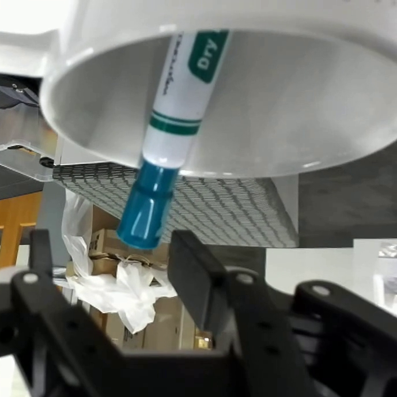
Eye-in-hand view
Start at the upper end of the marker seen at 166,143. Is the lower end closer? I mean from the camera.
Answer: No
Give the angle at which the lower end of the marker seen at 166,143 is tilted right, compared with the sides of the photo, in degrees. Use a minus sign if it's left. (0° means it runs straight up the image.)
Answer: -17
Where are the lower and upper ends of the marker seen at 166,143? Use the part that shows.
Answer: 135,247 and 201,26
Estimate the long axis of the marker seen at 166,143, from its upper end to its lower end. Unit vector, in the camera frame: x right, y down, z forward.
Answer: [-0.29, 0.85, 0.44]
